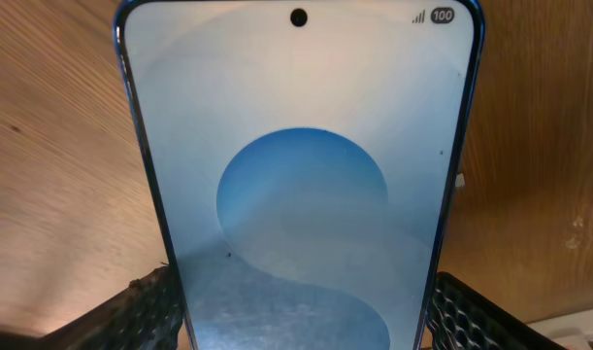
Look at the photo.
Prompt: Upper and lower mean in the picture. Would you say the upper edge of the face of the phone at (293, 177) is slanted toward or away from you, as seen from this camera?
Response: toward me

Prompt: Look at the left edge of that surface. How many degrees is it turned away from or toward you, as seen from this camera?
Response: away from me by 3 deg

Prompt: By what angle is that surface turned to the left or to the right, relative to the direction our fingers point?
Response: 0 deg

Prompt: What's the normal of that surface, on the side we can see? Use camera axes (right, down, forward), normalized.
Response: (-0.04, 0.40, -0.92)

